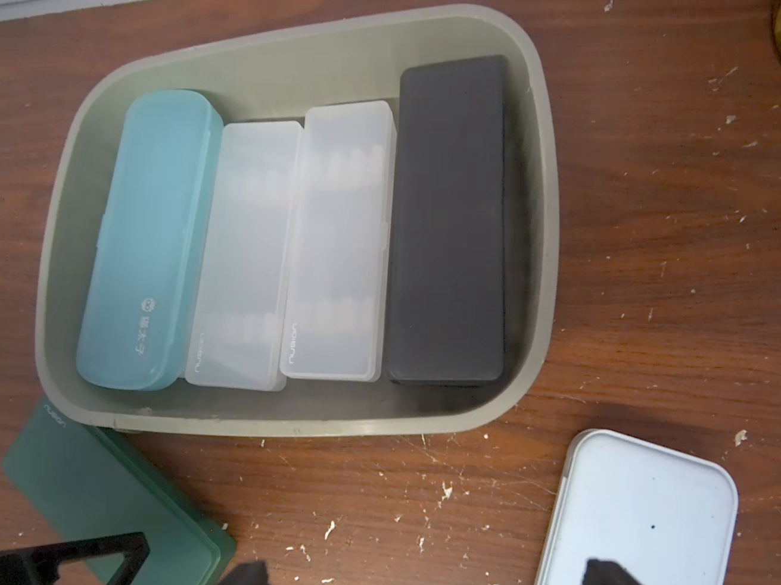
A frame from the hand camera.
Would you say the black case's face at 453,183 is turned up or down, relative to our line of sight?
up

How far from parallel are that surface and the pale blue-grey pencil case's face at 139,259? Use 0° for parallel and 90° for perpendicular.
6 degrees

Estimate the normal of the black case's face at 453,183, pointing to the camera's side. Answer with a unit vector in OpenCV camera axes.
[-0.26, -0.25, -0.93]

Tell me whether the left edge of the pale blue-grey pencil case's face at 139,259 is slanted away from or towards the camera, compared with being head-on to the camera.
away

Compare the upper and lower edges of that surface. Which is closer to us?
lower

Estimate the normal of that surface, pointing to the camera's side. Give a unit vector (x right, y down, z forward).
[-0.17, -0.30, -0.94]

